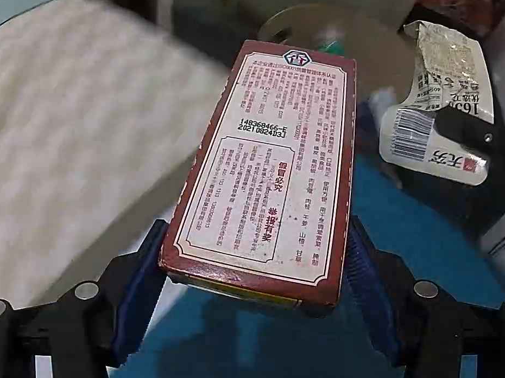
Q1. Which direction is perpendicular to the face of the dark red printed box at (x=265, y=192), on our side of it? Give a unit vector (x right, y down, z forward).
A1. [-0.03, -0.48, -0.88]

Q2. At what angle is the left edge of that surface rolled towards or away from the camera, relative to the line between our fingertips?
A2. Away by 2°

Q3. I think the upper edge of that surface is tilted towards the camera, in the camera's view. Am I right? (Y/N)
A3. N

